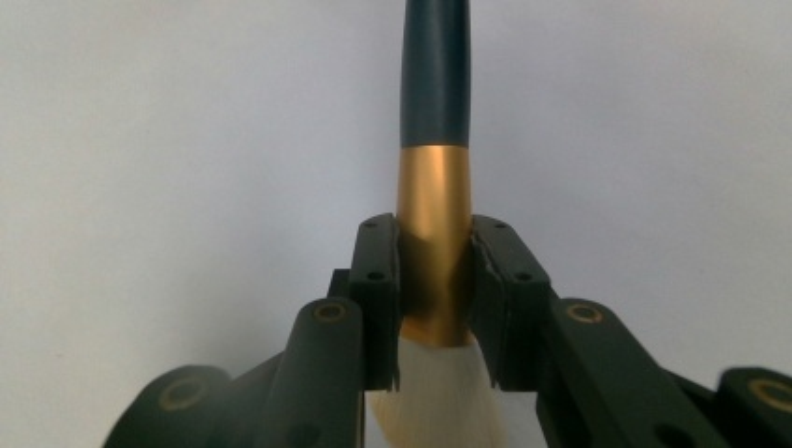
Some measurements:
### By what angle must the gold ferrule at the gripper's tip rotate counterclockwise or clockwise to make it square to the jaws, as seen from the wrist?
Turn it 2 degrees clockwise.

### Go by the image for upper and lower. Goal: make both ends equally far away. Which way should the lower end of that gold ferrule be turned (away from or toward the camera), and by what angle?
Turn it 4 degrees toward the camera.

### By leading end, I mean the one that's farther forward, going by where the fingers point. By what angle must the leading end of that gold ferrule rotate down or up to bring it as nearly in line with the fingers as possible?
Turn it 73 degrees down.

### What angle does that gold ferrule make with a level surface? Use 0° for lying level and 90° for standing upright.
12 degrees.

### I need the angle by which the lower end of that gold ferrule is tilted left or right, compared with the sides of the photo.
1 degree right.

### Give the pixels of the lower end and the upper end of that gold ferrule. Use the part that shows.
437,346 and 433,147

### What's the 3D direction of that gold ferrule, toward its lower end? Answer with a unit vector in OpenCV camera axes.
[0.02, 1.00, 0.01]

